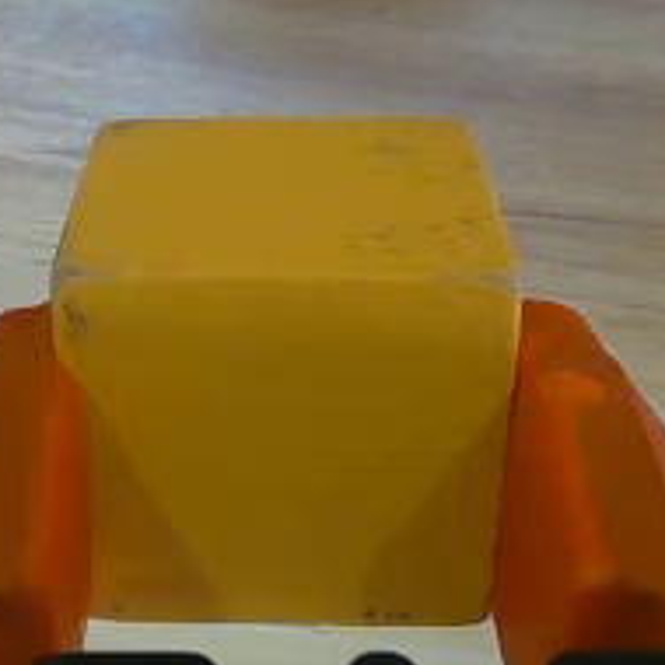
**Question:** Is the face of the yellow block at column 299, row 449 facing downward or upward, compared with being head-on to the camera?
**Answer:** Downward

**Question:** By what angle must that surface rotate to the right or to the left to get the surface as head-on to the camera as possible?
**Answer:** Turn it 1 deg to the left

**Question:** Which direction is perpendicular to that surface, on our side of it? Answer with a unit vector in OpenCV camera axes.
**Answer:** x=0.03, y=0.47, z=-0.88

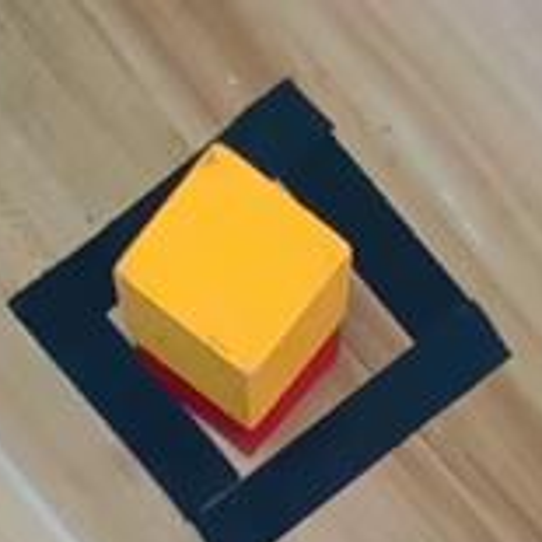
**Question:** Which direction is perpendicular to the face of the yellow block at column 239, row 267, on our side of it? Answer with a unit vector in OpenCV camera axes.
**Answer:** x=-0.03, y=-0.34, z=-0.94

